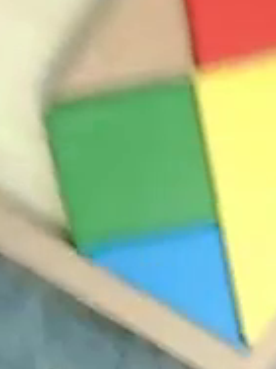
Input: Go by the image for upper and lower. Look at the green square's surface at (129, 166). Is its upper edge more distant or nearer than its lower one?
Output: Nearer.
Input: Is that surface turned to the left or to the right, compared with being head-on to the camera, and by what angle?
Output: 1 degree to the left.
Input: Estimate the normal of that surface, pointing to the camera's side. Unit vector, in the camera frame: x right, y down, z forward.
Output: (-0.01, 0.21, -0.98)
